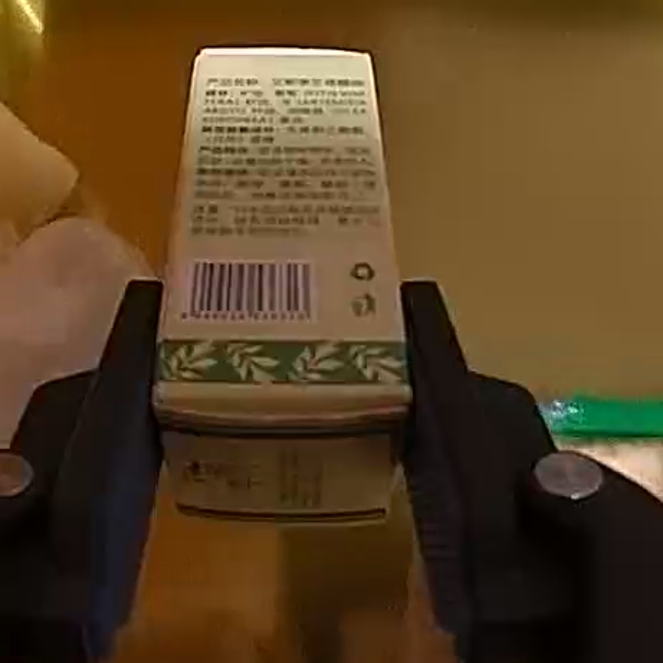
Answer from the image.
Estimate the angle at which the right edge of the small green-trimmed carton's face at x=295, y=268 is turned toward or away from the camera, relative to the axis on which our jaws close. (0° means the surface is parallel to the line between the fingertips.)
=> toward the camera by 1°
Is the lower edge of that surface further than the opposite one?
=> no
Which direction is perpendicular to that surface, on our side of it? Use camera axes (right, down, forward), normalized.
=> (0.03, -0.58, -0.81)
